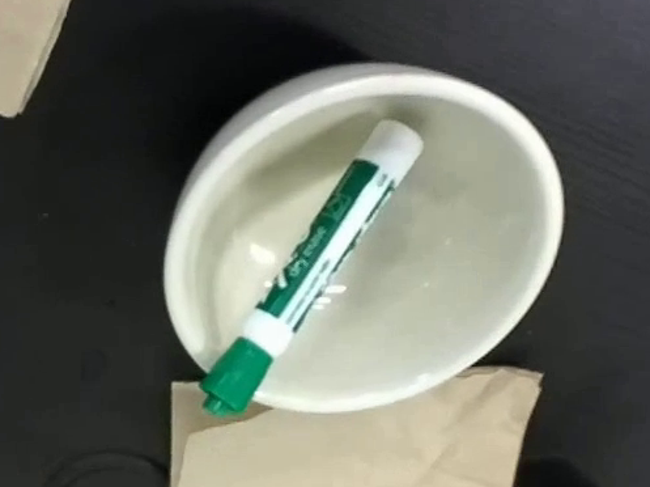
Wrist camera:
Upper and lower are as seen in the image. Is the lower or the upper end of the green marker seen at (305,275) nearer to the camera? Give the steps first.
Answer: Ends: upper (405,125); lower (212,414)
Axis, lower to upper (right, down, forward): (0.52, -0.81, 0.27)
Result: Lower.
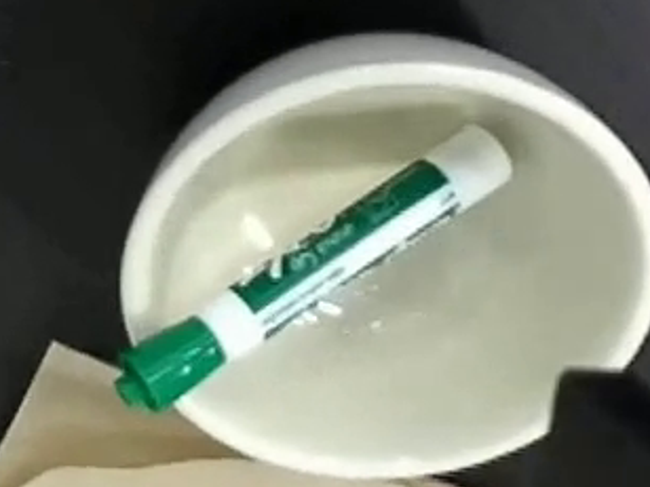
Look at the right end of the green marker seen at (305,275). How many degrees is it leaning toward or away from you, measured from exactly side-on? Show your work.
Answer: Ends: right (499,143); left (122,399)
Axis, left to right (right, down, forward): (0.77, -0.55, 0.32)
Result: 18° away.
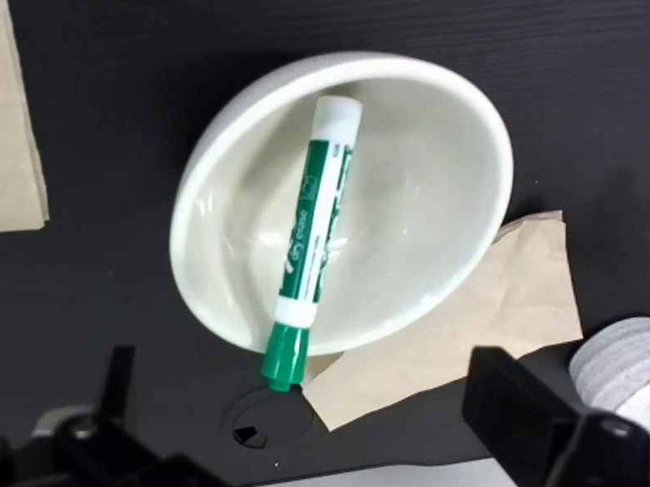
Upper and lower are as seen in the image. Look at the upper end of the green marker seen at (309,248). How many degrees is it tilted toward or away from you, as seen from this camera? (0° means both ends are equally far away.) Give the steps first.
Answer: Ends: upper (343,97); lower (277,390)
Axis, lower to upper (right, down, forward): (0.21, -0.98, -0.01)
Result: 1° toward.
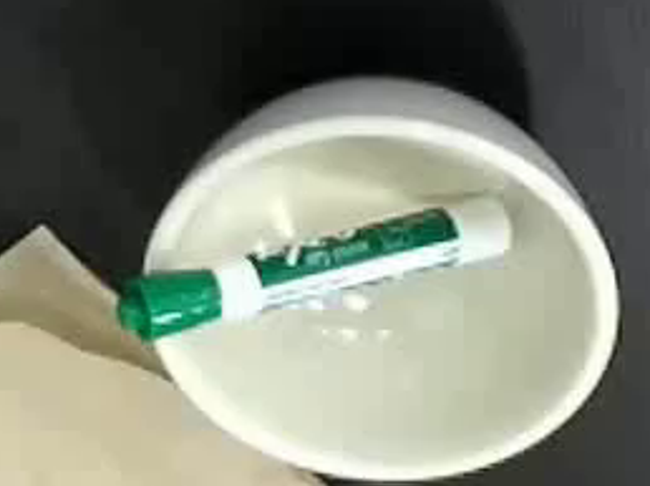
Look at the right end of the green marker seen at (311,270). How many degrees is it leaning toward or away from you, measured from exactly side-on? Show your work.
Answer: Ends: right (509,221); left (118,317)
Axis, left to right (right, down, forward): (0.89, -0.22, 0.39)
Result: 23° away.
